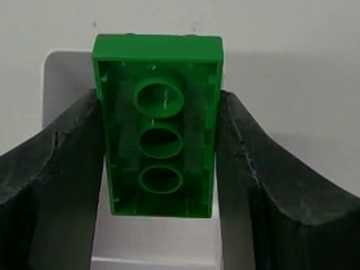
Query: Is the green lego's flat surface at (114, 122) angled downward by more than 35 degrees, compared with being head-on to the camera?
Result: yes
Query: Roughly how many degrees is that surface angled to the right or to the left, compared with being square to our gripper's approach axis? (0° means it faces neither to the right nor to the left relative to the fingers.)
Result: right by 2 degrees
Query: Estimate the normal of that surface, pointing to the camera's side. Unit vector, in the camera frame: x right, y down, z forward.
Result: [0.03, 0.70, -0.71]
